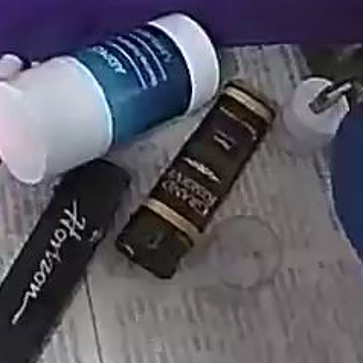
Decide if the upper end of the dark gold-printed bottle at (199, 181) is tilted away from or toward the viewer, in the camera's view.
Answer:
away from the viewer
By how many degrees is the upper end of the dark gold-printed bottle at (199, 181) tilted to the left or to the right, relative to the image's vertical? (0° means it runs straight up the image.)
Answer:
to the right by 35 deg
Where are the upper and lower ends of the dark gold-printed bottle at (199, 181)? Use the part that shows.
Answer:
(259, 92) and (137, 267)
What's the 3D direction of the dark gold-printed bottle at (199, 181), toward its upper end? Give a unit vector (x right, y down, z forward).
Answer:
[0.51, -0.73, 0.46]
